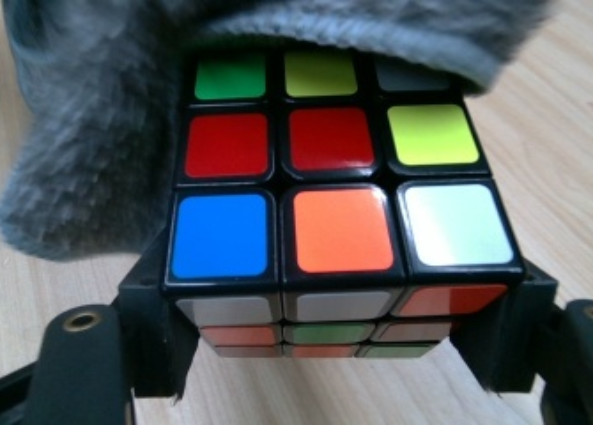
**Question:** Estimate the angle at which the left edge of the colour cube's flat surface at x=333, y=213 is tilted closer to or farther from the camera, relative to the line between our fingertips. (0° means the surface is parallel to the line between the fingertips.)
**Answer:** 2° farther from the camera

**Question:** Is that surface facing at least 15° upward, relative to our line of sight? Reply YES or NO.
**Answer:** YES

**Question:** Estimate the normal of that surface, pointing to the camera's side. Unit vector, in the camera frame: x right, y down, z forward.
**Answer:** [-0.01, -0.44, -0.90]

